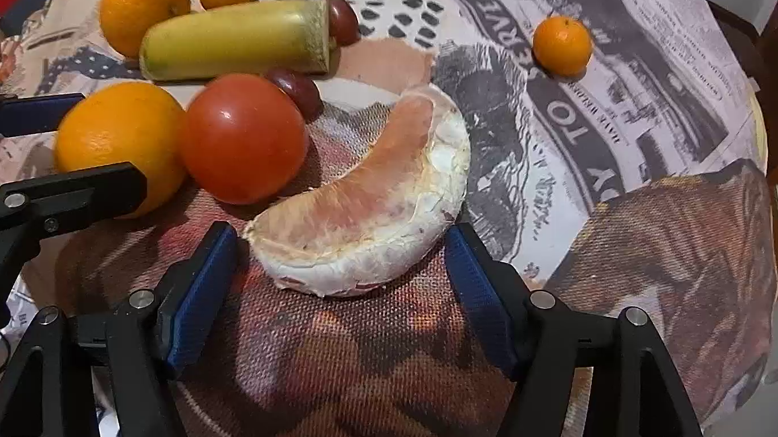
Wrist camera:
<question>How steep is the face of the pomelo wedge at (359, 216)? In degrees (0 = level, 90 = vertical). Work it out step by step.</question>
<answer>Normal (right, down, forward): (-0.08, -0.56, -0.82)
Up: (-0.02, -0.32, -0.95)
Result: 16 degrees.</answer>
